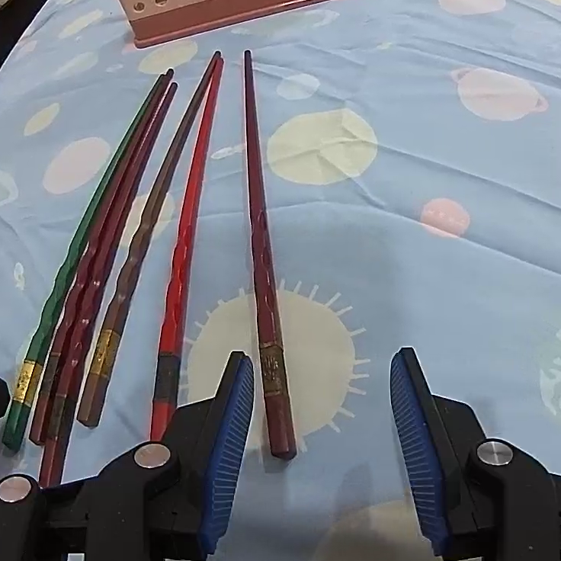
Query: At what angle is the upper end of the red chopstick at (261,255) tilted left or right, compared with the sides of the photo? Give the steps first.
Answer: Ends: upper (247,50); lower (284,459)
Result: Left by 5 deg
